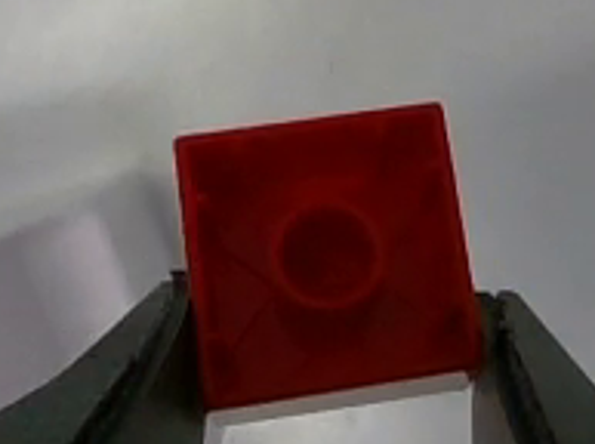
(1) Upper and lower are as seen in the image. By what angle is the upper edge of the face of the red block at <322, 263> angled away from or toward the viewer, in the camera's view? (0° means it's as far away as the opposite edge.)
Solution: away by 9°
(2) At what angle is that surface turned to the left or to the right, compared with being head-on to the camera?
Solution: left by 1°
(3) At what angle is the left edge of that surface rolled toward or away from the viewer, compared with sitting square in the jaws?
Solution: toward by 3°
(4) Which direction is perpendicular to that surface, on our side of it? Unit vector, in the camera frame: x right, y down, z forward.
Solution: [-0.03, -0.19, -0.98]
